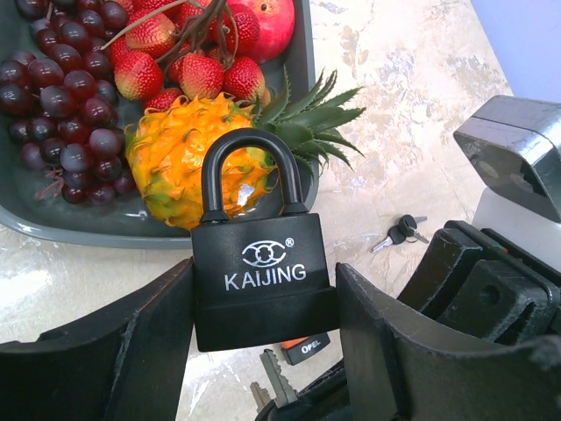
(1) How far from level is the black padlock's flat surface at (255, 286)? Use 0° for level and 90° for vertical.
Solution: 17 deg.
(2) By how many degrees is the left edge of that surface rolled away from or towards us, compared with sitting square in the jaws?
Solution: Towards us by 5 deg.
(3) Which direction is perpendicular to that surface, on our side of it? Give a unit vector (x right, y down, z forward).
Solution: x=0.09, y=-0.17, z=-0.98
